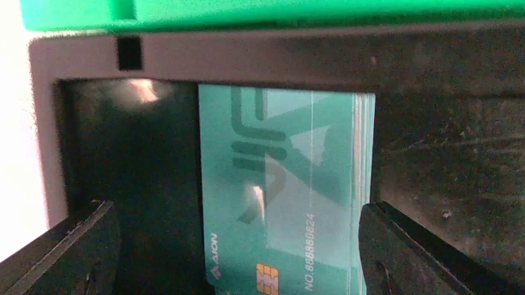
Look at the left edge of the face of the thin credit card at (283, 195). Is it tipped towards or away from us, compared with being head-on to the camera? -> Away
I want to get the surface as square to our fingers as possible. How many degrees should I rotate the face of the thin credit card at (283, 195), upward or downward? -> Turn it 15° down
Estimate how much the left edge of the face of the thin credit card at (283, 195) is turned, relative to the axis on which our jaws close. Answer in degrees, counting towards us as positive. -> -24
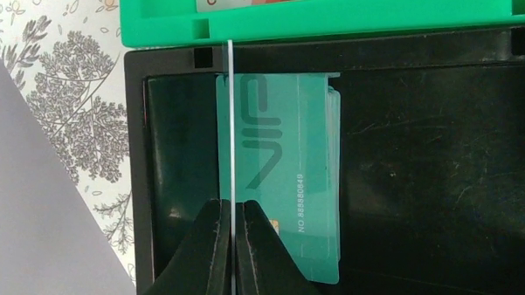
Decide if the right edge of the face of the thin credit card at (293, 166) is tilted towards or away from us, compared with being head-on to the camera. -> Towards
